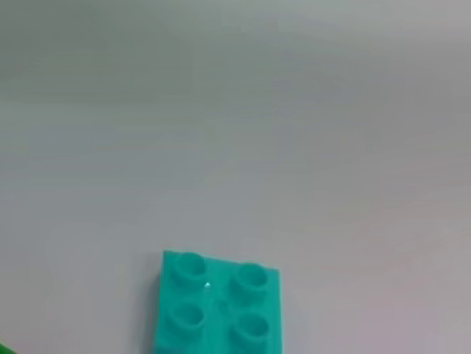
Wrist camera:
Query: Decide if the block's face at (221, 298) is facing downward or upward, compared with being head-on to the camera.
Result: up
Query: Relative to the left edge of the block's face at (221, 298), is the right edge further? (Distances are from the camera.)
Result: yes
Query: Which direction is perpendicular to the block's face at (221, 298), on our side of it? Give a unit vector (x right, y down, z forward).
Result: x=0.14, y=-0.69, z=-0.71
